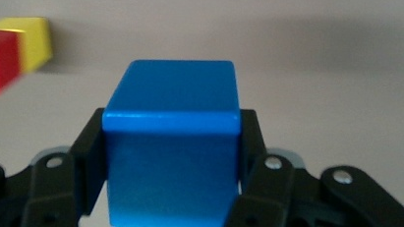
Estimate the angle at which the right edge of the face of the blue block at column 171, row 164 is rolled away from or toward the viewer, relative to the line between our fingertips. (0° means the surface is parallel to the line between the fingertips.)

Toward by 3 deg

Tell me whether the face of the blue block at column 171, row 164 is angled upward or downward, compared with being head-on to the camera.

Down

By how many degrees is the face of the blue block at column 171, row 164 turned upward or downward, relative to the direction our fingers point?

Down by 1 deg

